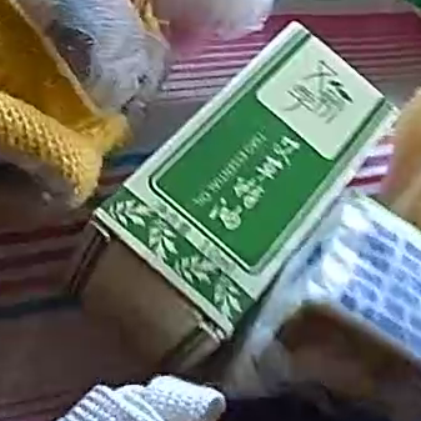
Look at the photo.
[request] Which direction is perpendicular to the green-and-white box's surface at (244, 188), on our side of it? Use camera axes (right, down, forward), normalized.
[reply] x=0.33, y=-0.44, z=-0.84
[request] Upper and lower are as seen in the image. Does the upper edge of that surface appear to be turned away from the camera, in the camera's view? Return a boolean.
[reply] True
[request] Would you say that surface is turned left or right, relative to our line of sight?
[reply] Right
